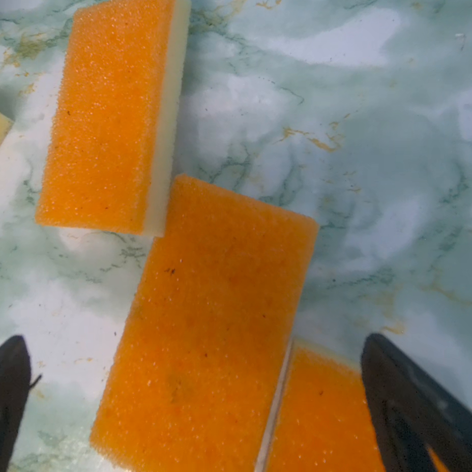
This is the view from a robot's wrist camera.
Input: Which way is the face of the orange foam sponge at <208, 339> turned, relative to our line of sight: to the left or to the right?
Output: left
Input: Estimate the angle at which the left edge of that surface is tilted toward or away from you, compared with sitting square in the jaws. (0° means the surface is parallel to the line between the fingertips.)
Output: away by 16°
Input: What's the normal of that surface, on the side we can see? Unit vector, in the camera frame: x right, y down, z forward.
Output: x=-0.15, y=-0.03, z=-0.99
